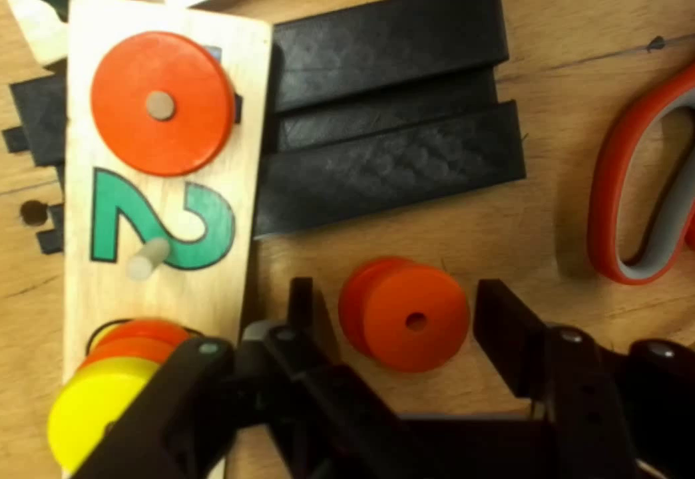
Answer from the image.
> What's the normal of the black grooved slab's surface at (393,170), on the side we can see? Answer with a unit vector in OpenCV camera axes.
x=0.11, y=0.16, z=-0.98
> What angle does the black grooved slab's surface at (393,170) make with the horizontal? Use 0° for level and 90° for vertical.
1°
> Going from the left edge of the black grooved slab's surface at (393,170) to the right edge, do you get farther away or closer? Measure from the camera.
Farther away
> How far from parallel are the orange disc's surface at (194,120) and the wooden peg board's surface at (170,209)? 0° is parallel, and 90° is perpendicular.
1°
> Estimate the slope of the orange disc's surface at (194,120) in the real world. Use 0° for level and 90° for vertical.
5°
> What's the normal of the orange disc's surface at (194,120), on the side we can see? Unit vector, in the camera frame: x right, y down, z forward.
x=0.19, y=0.21, z=-0.96
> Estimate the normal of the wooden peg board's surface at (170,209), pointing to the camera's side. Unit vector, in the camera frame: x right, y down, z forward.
x=0.18, y=0.22, z=-0.96
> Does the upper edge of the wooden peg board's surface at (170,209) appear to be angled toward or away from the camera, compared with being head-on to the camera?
Toward the camera
